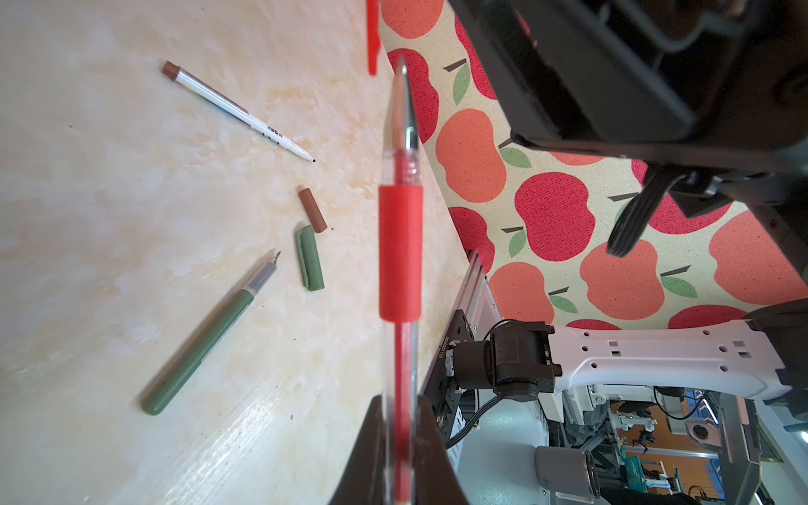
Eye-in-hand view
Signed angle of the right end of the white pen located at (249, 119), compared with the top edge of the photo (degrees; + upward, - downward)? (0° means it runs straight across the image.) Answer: -33
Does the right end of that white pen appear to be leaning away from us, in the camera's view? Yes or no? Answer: Yes.
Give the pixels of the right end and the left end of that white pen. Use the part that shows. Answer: (314, 161) and (164, 65)
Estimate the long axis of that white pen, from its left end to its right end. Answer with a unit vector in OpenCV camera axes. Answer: [0.55, 0.24, 0.80]
